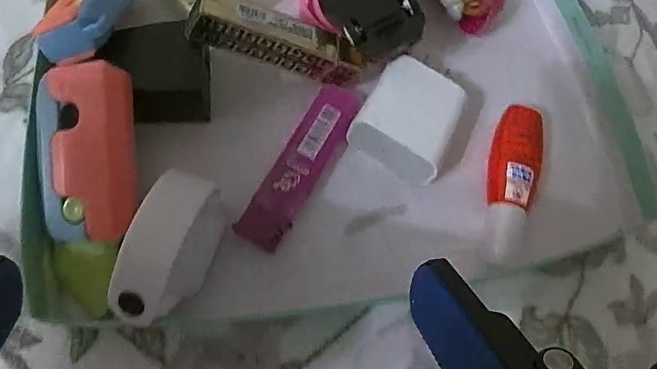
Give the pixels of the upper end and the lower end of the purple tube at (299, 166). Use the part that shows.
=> (348, 87) and (248, 243)
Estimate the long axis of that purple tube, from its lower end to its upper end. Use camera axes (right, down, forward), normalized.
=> x=0.49, y=-0.80, z=0.34
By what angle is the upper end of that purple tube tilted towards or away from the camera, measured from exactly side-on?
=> 21° away
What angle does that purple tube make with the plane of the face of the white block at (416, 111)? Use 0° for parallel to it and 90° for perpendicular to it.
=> 1°
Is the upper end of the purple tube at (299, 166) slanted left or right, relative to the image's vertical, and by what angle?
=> 33° right
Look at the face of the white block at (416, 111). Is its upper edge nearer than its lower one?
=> no
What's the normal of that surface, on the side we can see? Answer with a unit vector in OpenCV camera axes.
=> x=0.17, y=-0.32, z=-0.93
